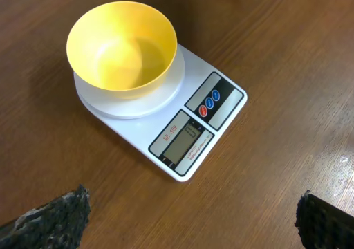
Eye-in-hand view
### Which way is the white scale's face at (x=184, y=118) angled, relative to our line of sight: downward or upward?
upward

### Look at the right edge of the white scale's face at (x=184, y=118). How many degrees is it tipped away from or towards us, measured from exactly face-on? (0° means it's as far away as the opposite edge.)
away from us by 6 degrees

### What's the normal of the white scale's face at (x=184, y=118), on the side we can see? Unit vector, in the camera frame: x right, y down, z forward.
x=0.06, y=-0.27, z=-0.96

